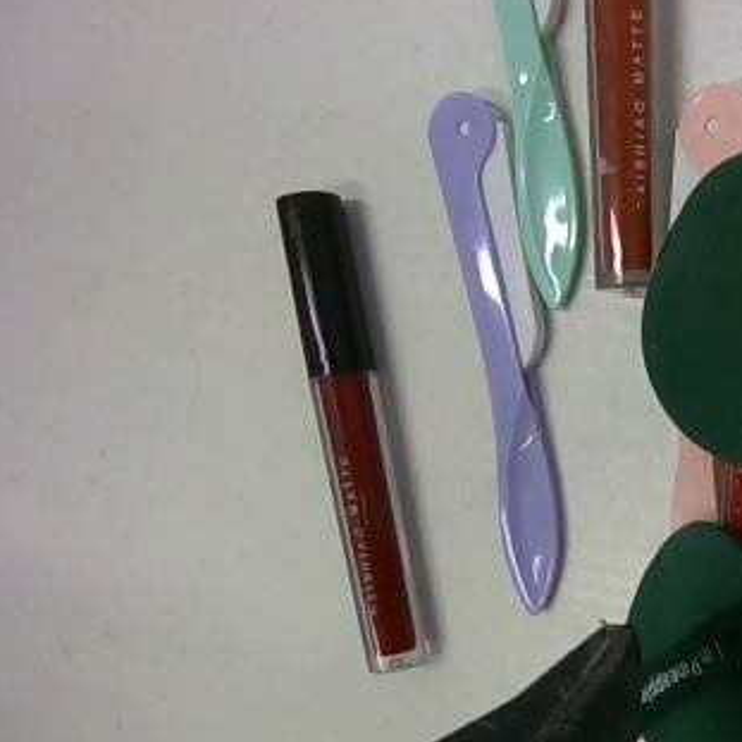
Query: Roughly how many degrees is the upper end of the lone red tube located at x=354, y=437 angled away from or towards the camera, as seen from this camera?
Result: 1° away
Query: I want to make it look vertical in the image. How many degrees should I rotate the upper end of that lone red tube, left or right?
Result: turn it 11° right
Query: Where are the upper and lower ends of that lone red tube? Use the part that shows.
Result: x=307, y=191 and x=398, y=668
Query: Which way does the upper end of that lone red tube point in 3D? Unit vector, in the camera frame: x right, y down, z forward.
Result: x=-0.15, y=-0.99, z=0.08
